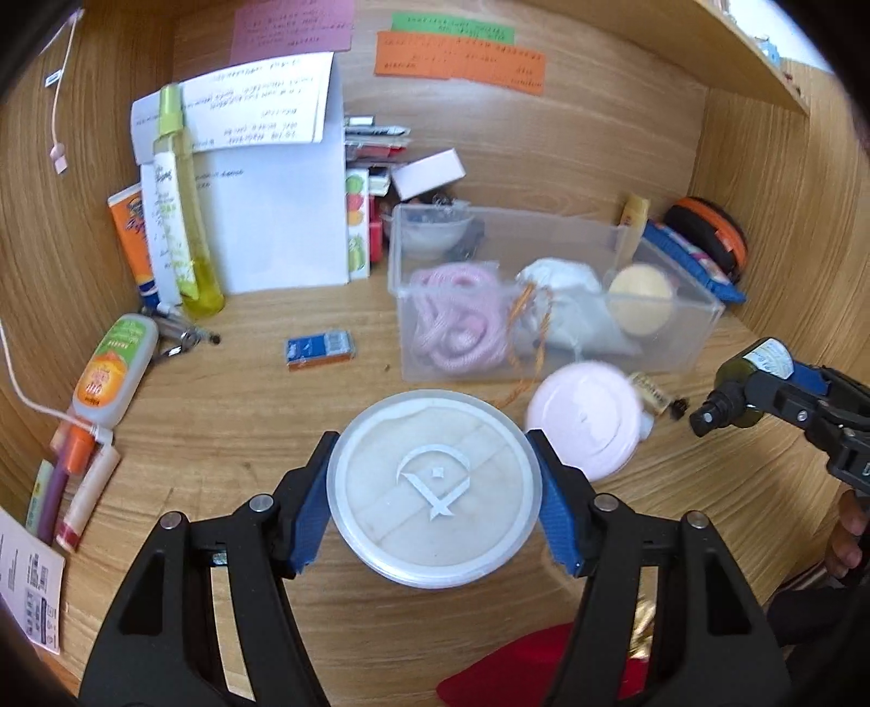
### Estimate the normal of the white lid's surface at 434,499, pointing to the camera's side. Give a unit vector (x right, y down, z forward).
(0.11, -0.65, -0.75)

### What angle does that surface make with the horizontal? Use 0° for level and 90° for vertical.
9°

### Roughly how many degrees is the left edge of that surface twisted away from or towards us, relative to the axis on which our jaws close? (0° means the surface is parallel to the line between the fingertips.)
Towards us by 5°

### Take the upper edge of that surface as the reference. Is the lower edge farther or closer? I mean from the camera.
Closer

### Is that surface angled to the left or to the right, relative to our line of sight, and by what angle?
To the right by 6°

